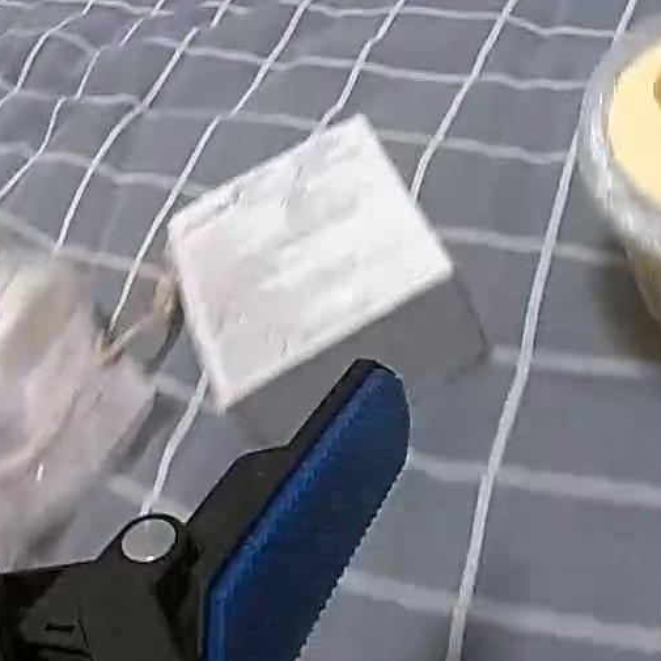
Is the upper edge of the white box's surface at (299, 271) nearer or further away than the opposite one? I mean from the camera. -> Further away
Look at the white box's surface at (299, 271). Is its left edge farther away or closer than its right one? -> Farther away
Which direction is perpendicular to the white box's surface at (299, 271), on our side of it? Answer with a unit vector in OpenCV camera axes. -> [-0.36, -0.49, -0.79]
